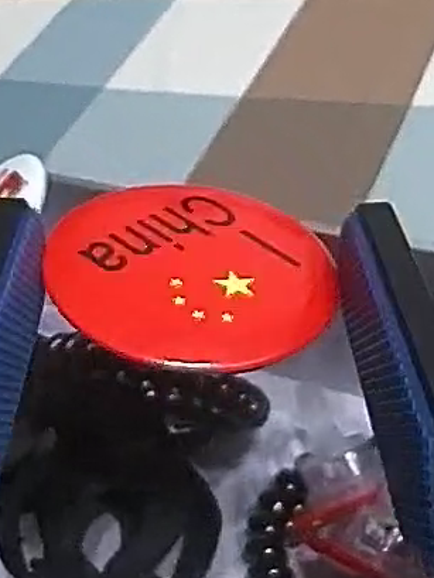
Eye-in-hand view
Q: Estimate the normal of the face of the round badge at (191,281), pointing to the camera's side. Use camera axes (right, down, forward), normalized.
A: x=0.07, y=-0.70, z=-0.71
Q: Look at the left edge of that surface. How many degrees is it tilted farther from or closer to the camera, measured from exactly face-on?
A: 4° closer
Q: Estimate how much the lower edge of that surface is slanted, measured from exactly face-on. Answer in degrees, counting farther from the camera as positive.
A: -45
